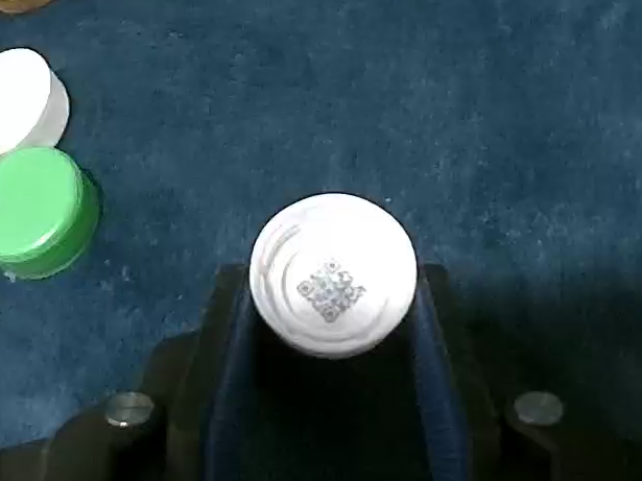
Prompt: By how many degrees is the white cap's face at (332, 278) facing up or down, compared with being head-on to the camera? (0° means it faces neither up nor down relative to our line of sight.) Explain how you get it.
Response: Normal (right, down, forward): (-0.11, -0.22, -0.97)
Result: Up by 10 degrees.

